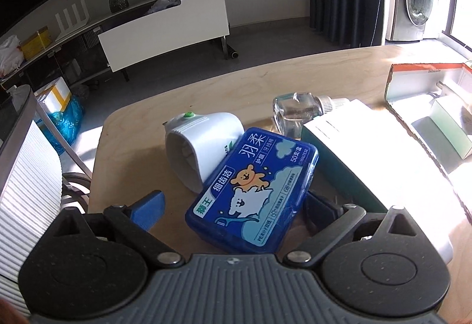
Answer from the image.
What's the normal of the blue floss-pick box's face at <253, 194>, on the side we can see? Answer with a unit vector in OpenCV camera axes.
(-0.12, -0.61, -0.78)
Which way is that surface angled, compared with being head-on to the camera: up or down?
up
